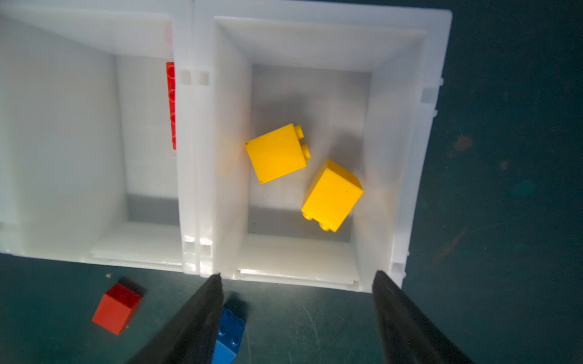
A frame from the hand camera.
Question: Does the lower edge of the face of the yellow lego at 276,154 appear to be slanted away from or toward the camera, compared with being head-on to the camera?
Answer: away from the camera

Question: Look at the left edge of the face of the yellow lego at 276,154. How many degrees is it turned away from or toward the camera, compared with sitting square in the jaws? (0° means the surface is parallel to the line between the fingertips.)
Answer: 2° away from the camera

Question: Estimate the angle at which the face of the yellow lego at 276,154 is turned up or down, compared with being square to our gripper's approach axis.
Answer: 14° up

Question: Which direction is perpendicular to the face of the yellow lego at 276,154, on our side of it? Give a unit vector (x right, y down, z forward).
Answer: [-0.04, 0.27, -0.96]

